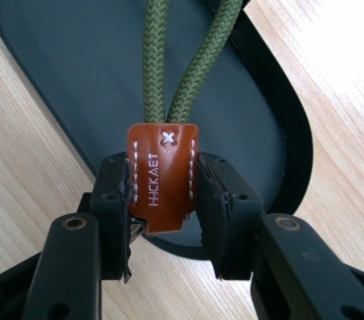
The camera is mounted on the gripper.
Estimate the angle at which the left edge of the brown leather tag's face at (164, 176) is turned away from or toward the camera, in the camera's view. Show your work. Normal (right, down, forward): (0.21, 0.11, -0.97)
Result: 9 degrees toward the camera
